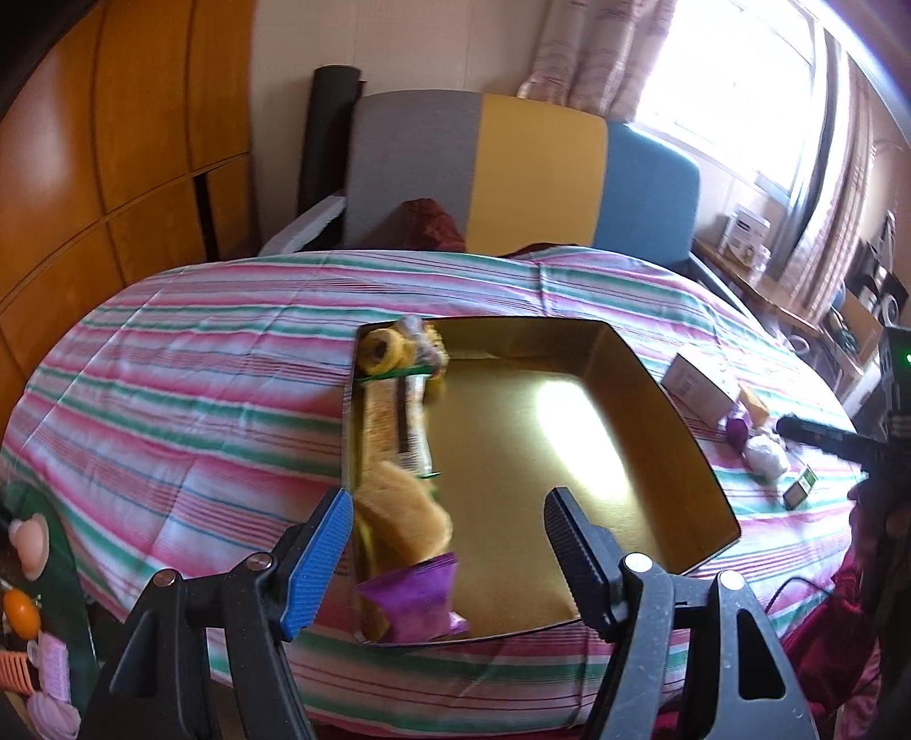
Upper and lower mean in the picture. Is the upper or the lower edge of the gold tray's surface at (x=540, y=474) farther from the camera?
upper
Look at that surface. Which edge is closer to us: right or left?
left
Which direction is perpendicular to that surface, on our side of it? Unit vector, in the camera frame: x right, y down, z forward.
(0.08, -0.75, -0.66)
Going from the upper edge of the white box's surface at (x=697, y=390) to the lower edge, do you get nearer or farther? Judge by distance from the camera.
farther
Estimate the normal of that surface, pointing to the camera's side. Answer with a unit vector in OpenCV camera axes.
(-0.77, 0.28, -0.57)
